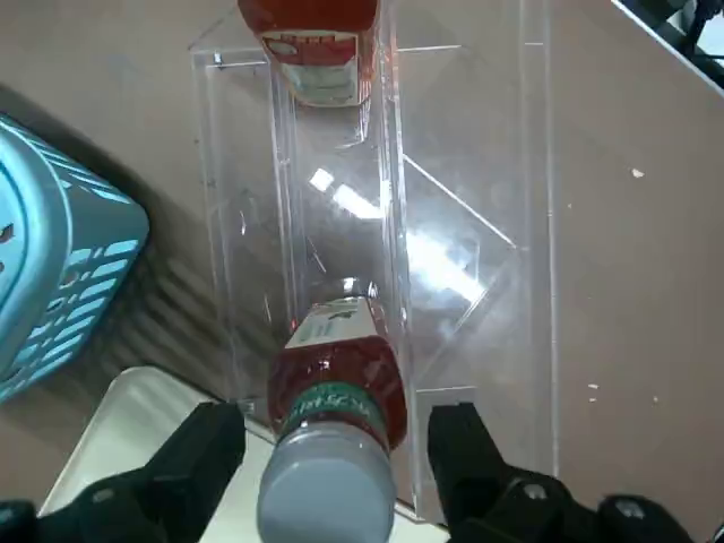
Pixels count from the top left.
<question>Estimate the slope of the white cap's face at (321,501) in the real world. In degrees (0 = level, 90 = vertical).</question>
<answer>4°.</answer>
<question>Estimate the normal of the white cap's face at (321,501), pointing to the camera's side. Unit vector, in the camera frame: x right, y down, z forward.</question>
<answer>x=-0.01, y=0.02, z=-1.00</answer>
